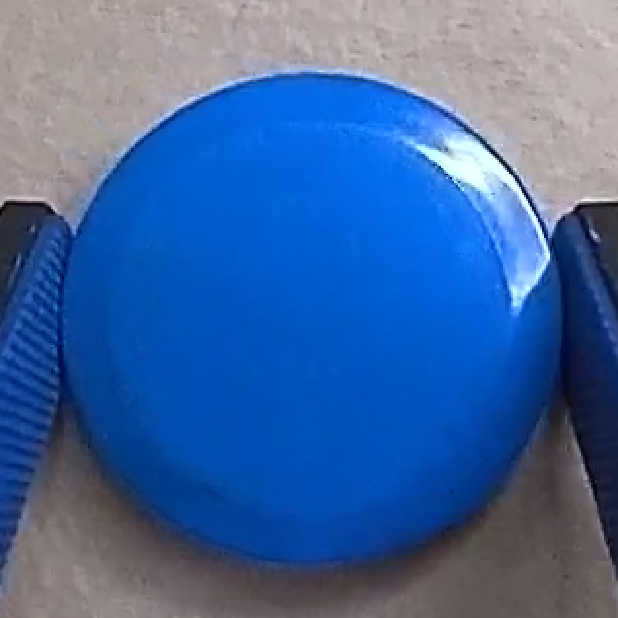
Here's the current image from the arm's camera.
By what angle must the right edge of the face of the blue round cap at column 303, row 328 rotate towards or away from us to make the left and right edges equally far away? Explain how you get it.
Normal (right, down, forward): (-0.07, 0.05, -1.00)
Result: turn it 5 degrees away from us
